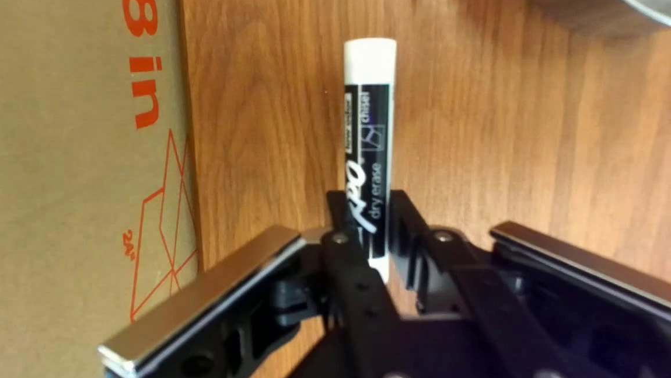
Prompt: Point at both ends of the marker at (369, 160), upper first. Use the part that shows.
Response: (369, 38) and (370, 280)

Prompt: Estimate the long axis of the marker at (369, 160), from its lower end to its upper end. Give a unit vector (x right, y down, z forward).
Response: (-0.02, -0.96, -0.29)

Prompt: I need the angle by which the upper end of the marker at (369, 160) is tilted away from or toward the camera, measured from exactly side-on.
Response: 14 degrees toward

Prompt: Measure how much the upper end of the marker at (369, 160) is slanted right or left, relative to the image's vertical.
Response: 0 degrees

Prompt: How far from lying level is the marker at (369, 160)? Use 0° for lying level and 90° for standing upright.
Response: 0 degrees

